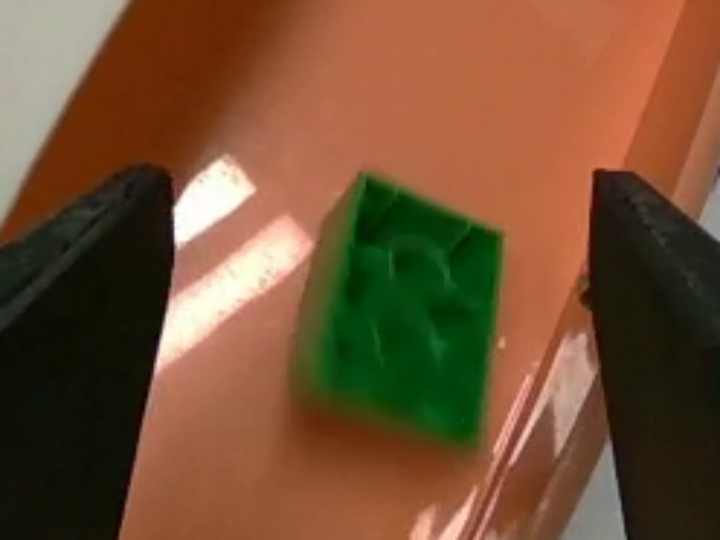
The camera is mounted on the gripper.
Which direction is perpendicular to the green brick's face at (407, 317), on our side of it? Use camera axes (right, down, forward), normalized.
(0.10, -0.18, -0.98)
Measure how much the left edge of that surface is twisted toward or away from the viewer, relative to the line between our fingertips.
9 degrees toward the viewer
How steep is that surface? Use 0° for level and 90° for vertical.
4 degrees
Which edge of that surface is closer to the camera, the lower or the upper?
the lower edge
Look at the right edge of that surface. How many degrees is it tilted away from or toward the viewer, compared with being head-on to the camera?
8 degrees away from the viewer
